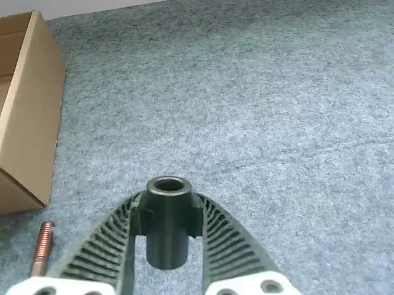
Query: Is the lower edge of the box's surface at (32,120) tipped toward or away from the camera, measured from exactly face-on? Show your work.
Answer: Normal (right, down, forward): [0.98, -0.17, 0.06]
Result: toward the camera
